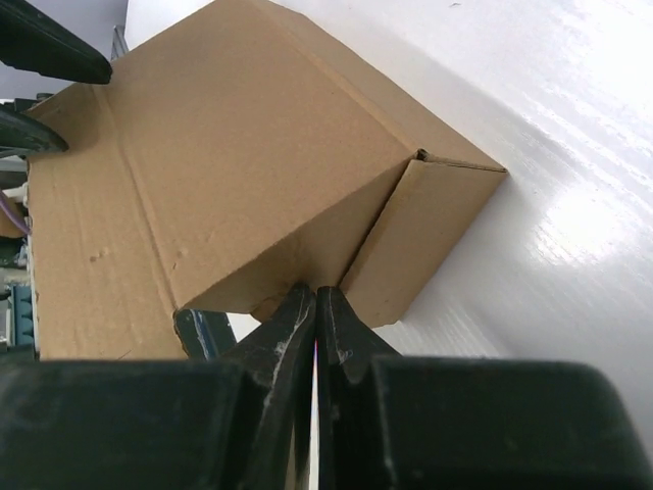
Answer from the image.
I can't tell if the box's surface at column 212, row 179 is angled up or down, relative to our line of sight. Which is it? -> up
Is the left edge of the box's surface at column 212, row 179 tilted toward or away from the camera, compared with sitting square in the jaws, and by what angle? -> 19° away
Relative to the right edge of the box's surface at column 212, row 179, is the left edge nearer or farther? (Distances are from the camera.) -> farther
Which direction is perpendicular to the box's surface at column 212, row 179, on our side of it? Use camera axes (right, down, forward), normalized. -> x=-0.32, y=-0.46, z=-0.83
